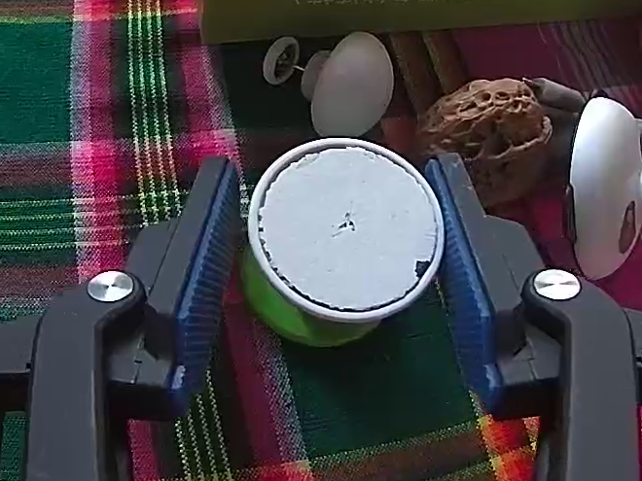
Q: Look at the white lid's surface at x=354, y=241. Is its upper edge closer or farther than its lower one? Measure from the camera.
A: Farther
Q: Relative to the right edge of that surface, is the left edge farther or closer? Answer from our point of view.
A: Closer
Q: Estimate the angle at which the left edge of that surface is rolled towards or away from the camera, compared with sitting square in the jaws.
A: Towards the camera by 7°
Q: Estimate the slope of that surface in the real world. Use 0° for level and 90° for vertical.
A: 5°
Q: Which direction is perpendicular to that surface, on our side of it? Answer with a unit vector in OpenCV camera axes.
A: [0.12, -0.35, -0.93]
